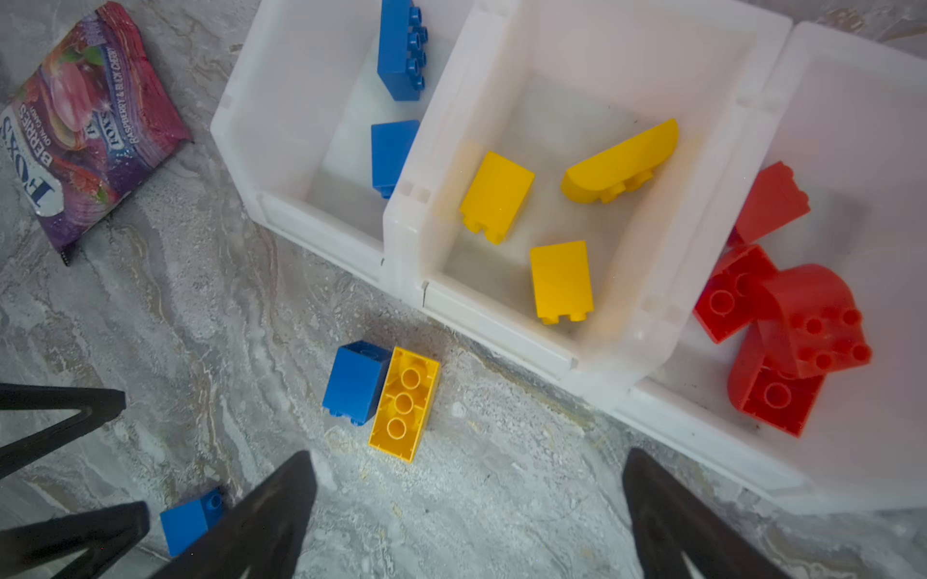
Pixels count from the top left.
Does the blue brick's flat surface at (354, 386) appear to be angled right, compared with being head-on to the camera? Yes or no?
No.
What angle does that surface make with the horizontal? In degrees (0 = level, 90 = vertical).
1°.
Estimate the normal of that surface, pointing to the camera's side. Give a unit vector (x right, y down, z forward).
x=-0.16, y=-0.03, z=-0.99
